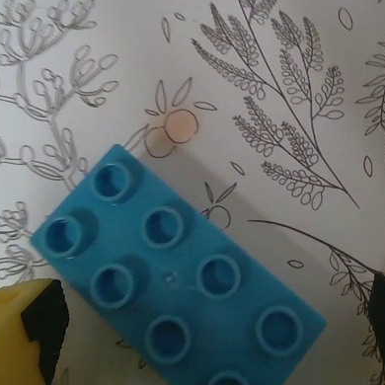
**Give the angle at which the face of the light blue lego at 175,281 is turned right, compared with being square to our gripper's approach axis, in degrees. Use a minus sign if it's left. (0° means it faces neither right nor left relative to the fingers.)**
-5

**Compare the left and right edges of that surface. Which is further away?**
left

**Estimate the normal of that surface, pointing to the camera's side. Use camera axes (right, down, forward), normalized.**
x=-0.12, y=-0.14, z=-0.98

